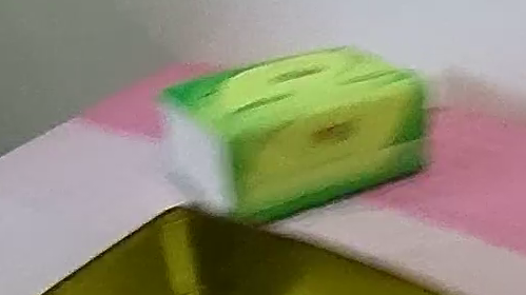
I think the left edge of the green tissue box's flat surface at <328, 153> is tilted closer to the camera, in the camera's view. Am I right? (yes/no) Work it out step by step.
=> Normal (right, down, forward): [0.45, 0.30, -0.84]
Result: Yes.
